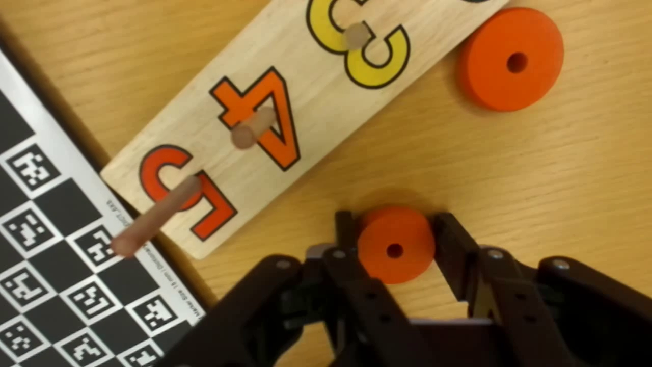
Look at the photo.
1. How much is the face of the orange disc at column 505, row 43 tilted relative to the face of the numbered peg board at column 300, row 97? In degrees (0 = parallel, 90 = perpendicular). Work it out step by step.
Normal (right, down, forward): (0.01, 0.35, -0.94)
Other normal: (0.01, 0.34, -0.94)
Result: 0 degrees
